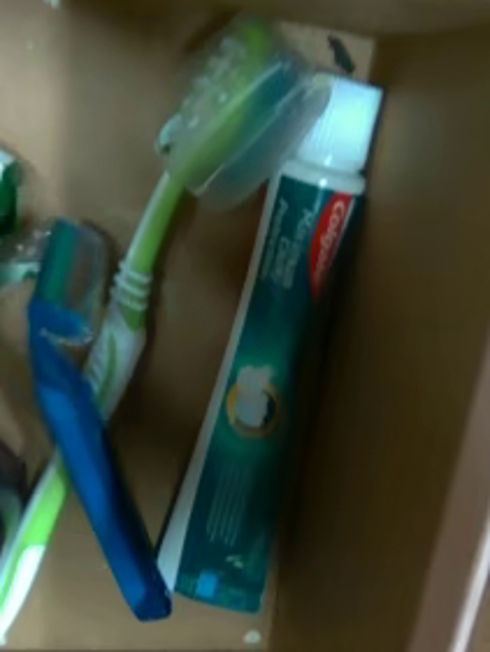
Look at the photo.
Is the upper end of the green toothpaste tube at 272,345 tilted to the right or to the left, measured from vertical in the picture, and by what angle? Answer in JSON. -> {"direction": "right", "degrees": 16}
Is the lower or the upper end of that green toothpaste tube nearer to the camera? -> The upper end.
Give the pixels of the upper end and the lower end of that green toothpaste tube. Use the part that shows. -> 347,80 and 200,600
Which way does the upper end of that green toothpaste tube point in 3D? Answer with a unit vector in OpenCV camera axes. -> (0.24, -0.91, -0.33)
